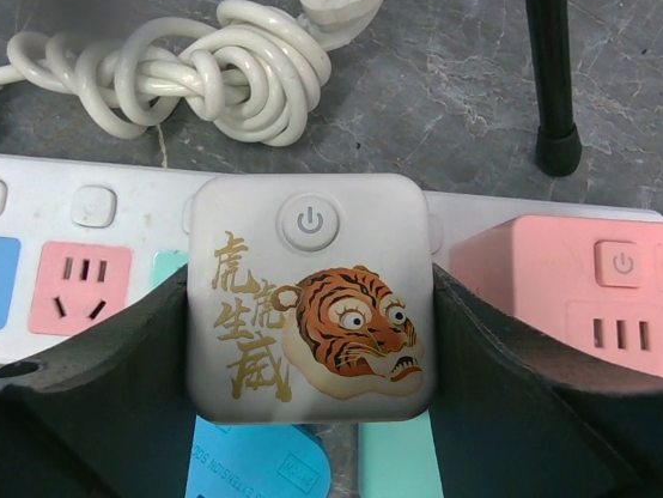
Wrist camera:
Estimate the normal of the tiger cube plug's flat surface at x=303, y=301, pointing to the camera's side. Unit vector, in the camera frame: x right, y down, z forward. x=0.03, y=-0.14, z=-0.99
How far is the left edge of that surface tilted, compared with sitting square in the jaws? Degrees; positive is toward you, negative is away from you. 0
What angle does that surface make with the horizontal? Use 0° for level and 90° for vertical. 3°
